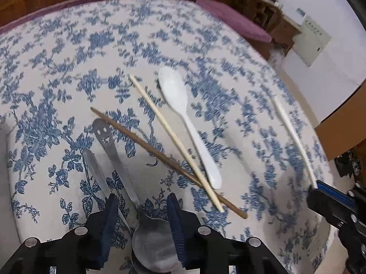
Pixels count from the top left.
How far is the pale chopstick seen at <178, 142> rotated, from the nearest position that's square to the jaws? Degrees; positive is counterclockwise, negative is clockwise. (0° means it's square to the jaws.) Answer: 34
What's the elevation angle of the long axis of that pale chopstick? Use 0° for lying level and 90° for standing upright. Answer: 2°
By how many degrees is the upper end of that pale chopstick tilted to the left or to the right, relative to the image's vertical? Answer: Left by 34°
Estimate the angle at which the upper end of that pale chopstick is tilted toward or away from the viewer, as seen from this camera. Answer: Away by 22°
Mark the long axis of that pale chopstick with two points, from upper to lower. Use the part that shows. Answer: <129, 75> and <222, 213>
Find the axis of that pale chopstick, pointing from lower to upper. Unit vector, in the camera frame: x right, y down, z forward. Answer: [-0.55, -0.78, 0.30]
